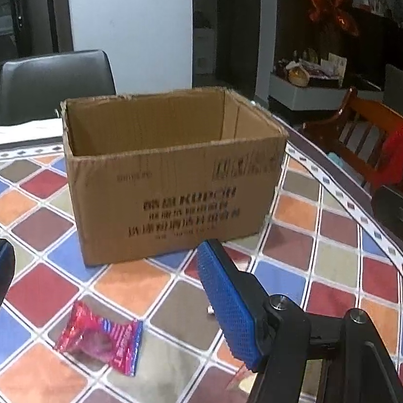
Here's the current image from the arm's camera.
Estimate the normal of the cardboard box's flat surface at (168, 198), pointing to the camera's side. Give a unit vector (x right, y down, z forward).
[0.37, 0.64, -0.67]
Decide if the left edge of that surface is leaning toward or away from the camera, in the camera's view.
toward the camera
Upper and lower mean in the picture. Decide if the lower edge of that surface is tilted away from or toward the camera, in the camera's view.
away from the camera
